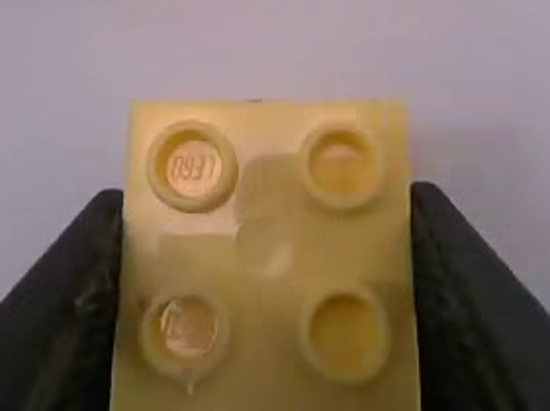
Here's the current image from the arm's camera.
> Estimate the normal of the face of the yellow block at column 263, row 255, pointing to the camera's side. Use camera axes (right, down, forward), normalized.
x=-0.03, y=-0.05, z=-1.00
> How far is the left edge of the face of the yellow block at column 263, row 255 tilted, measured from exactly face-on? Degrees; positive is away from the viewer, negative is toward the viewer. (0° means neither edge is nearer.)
3
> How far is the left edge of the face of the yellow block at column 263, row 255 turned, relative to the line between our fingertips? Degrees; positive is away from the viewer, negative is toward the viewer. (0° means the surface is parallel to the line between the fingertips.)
2
